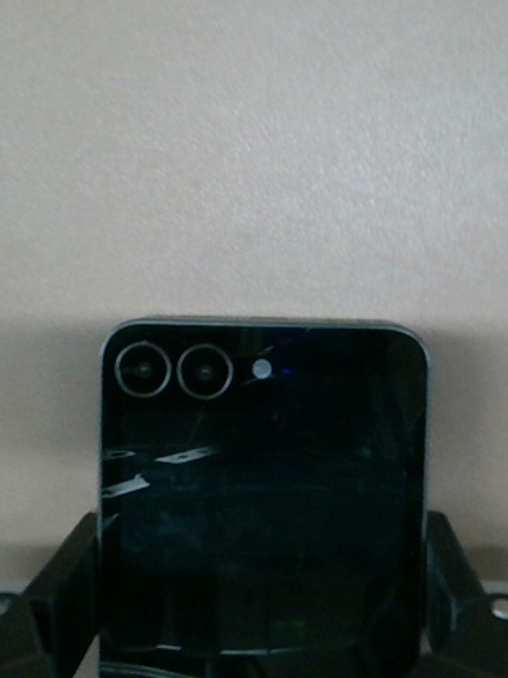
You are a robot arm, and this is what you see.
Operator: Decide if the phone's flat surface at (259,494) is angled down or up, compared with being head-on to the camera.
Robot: down
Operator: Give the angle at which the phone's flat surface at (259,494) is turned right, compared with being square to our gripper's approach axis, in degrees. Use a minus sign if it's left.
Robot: 1
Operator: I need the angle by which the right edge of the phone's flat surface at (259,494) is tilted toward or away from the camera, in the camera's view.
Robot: toward the camera by 4°
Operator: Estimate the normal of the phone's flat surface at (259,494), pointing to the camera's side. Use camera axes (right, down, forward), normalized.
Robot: x=-0.07, y=0.07, z=-0.99
